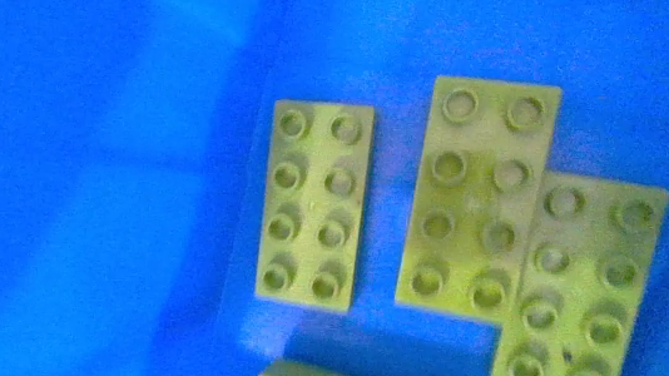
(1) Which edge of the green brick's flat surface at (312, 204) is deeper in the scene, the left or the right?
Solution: Left
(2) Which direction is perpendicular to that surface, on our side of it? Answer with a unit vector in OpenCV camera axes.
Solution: (-0.18, -0.04, -0.98)
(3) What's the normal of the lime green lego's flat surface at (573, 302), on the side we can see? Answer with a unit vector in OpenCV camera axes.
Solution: (-0.22, -0.03, -0.97)
